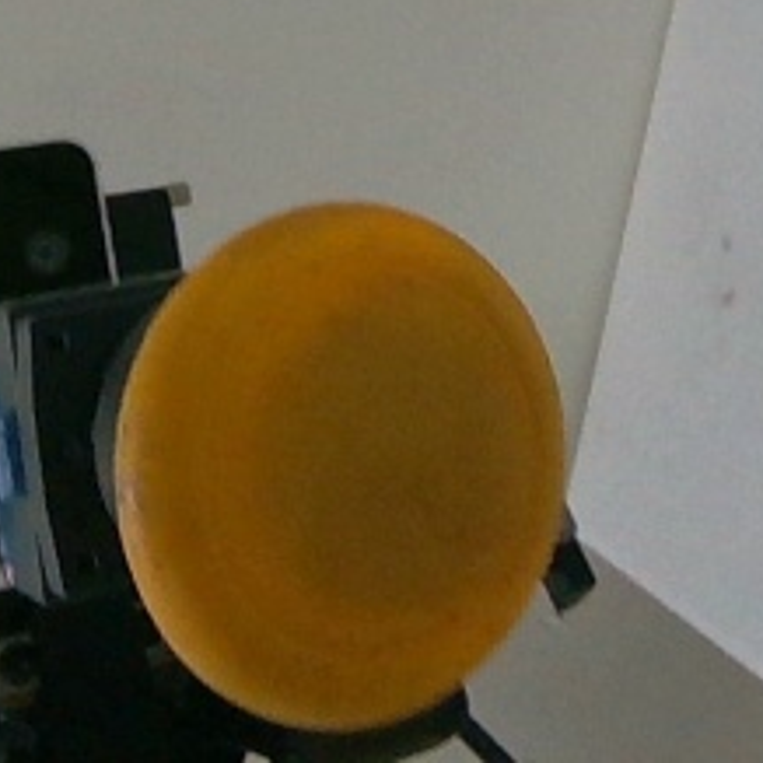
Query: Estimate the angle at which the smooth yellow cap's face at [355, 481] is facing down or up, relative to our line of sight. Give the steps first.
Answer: Normal (right, down, forward): x=0.29, y=0.08, z=-0.95
Result: 9° down
